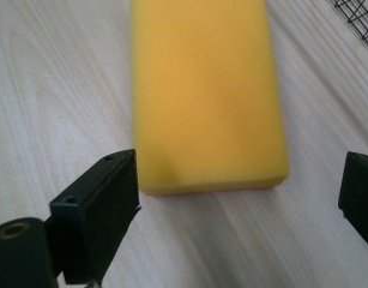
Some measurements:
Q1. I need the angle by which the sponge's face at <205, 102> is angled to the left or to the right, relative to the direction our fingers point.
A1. to the left by 1 deg

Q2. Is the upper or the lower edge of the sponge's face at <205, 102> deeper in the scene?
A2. the upper edge

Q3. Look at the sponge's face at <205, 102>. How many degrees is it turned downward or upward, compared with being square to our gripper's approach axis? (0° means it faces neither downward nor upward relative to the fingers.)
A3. upward by 30 deg

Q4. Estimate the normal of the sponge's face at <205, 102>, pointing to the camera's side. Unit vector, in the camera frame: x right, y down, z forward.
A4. [-0.12, -0.20, -0.97]

